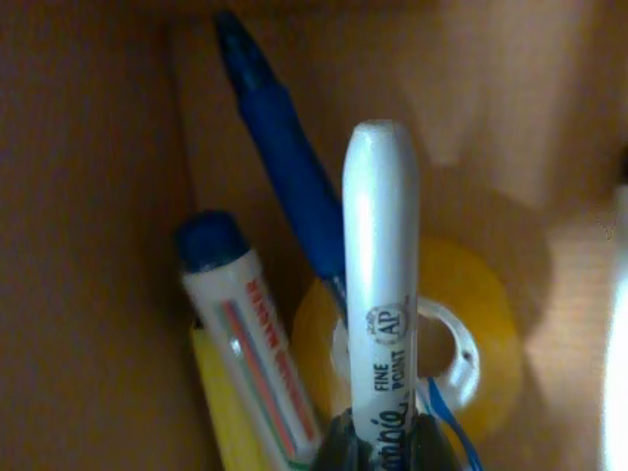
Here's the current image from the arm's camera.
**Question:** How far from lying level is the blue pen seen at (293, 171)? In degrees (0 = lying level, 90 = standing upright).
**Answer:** 9 deg

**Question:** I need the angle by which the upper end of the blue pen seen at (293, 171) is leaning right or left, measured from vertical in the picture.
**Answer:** 23 deg left

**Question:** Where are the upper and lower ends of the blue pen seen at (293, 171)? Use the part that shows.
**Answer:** (225, 9) and (352, 310)

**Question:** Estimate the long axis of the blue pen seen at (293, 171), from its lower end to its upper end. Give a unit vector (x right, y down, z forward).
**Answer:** x=-0.38, y=-0.92, z=0.06

